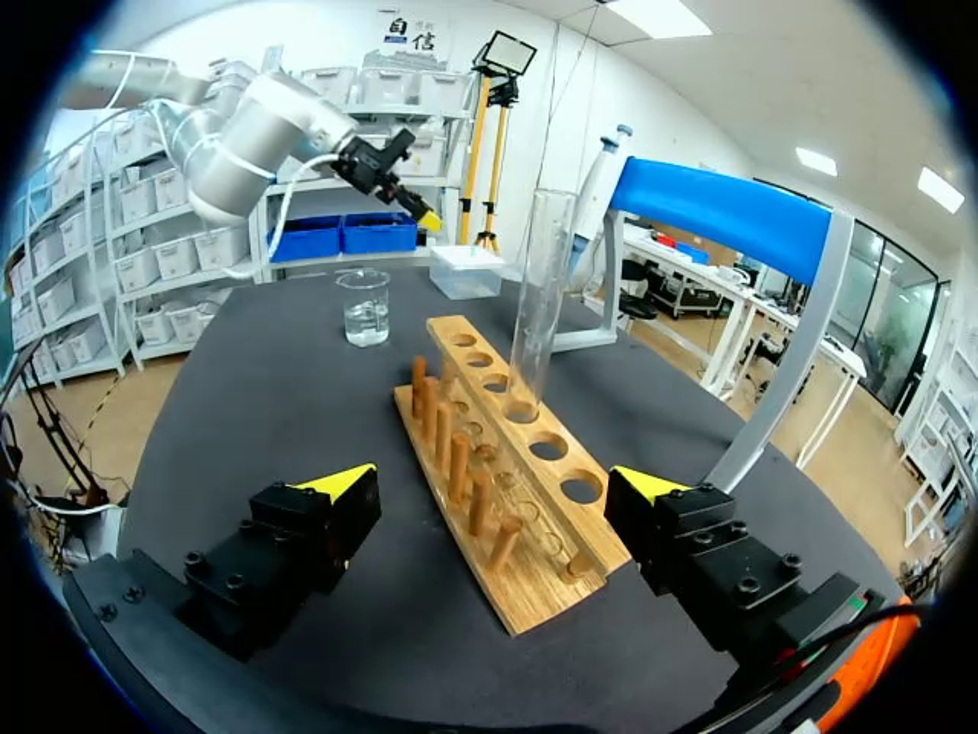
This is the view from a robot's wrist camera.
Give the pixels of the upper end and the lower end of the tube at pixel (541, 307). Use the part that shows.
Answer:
(559, 191) and (519, 422)
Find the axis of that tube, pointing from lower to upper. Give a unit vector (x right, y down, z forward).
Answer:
(0.10, -0.85, -0.52)
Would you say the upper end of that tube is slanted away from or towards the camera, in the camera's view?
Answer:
Towards the camera
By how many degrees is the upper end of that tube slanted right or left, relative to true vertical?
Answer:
Left by 1 degree
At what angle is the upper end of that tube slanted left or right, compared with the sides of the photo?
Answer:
Right by 10 degrees
